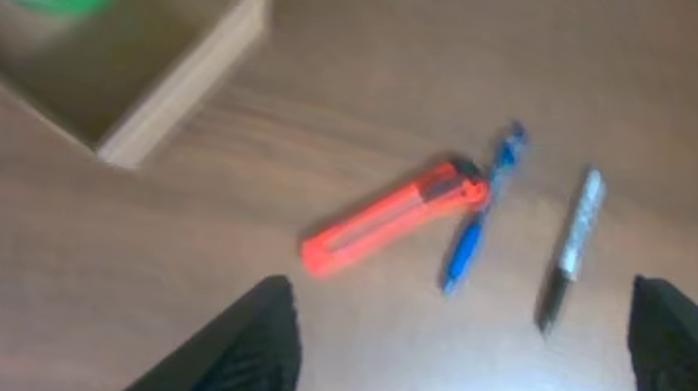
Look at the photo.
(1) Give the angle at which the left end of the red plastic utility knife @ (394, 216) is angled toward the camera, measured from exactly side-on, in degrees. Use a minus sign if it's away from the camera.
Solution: 9
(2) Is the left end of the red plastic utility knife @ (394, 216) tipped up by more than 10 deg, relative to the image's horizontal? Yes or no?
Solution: No
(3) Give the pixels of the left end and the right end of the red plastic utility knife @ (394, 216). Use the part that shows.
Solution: (304, 266) and (480, 169)
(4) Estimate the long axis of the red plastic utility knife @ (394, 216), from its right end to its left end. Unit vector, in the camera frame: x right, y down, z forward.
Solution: [-0.88, 0.45, -0.10]
